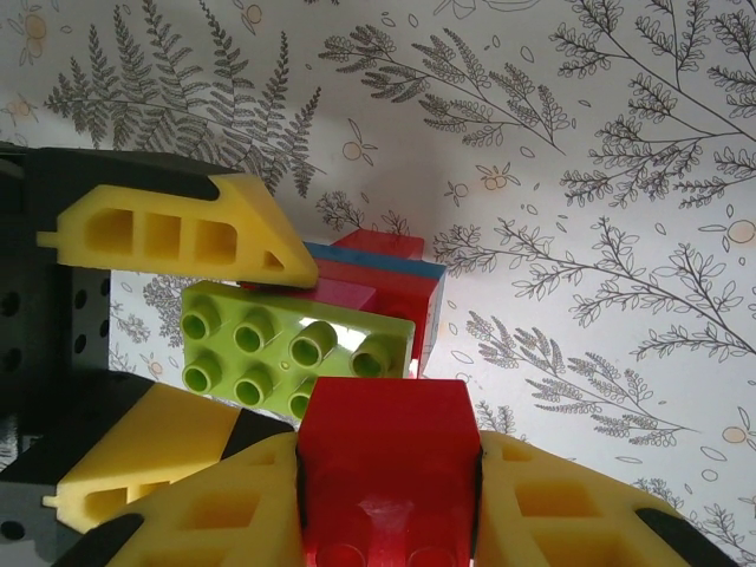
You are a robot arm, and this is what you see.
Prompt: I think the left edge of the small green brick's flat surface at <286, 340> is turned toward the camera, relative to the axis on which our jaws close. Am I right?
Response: no

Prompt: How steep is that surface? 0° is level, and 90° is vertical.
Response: 3°

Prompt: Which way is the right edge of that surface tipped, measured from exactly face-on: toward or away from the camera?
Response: toward the camera

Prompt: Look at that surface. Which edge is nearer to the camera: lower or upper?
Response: the upper edge

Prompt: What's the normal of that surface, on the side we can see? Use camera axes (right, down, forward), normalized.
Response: [-0.25, 0.25, -0.94]

